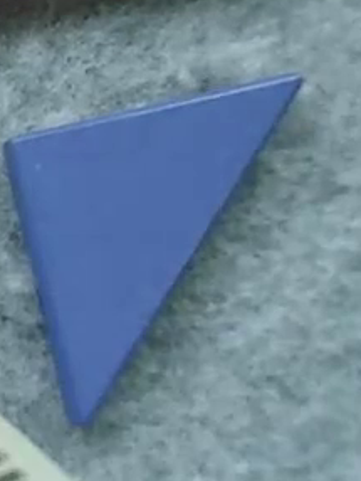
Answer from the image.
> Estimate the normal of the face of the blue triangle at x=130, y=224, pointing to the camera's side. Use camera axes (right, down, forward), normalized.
[0.26, 0.00, -0.97]
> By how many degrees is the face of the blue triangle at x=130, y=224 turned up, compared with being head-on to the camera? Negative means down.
1
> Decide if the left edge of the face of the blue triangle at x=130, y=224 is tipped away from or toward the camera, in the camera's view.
Toward the camera.
